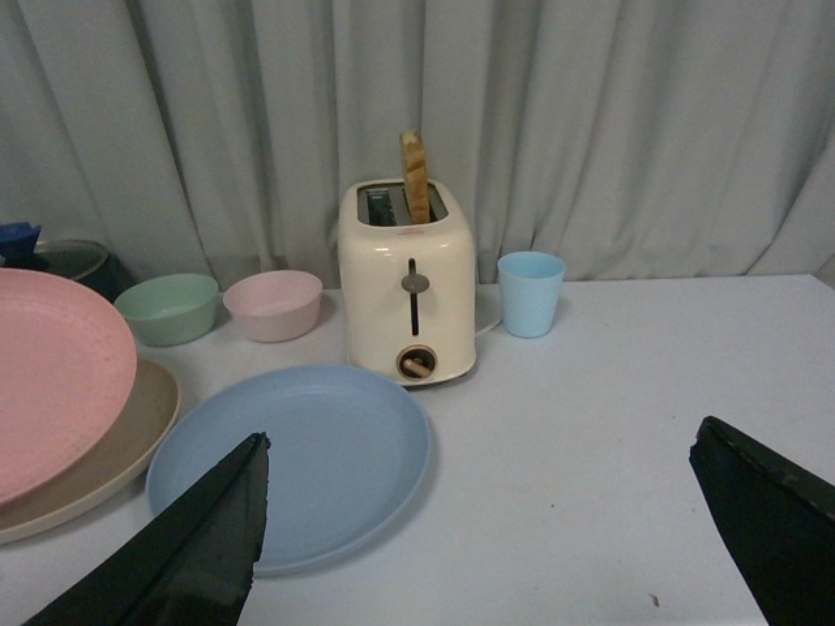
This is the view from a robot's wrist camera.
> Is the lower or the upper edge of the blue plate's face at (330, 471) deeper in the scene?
the upper edge
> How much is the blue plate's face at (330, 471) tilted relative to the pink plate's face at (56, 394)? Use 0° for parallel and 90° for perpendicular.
27°
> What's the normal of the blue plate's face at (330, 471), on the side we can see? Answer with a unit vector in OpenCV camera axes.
x=-0.05, y=-0.86, z=-0.52
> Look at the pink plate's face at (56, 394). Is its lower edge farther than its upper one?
no
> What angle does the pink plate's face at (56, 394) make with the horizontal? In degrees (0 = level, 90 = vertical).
25°
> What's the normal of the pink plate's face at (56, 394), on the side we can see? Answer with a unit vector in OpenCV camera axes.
x=0.23, y=-0.59, z=-0.78
